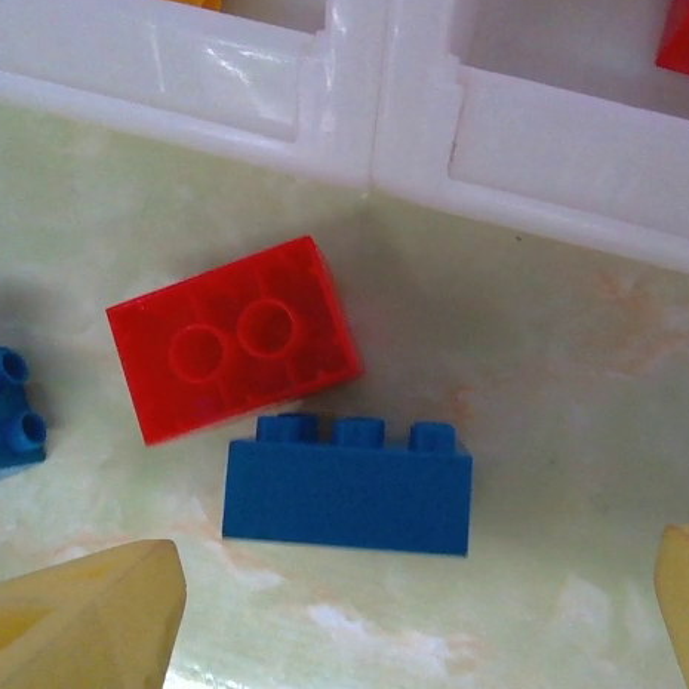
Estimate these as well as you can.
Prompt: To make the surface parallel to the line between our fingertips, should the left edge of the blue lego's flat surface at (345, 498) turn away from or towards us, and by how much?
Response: Turn it towards us by 1°

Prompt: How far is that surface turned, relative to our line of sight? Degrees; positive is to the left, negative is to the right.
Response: 8

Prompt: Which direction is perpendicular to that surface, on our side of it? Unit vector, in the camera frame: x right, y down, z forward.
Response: [-0.14, -0.10, -0.99]

